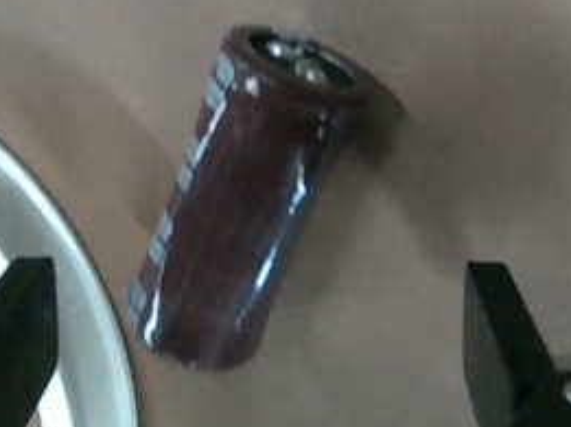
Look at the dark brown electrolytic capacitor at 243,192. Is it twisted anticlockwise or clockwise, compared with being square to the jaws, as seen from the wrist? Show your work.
Ends: lower 178,361; upper 303,37
Axis, upper to lower (right, down, forward): x=-0.34, y=0.84, z=0.42
Fingers: x=0.03, y=-0.33, z=0.94
Result: Clockwise.
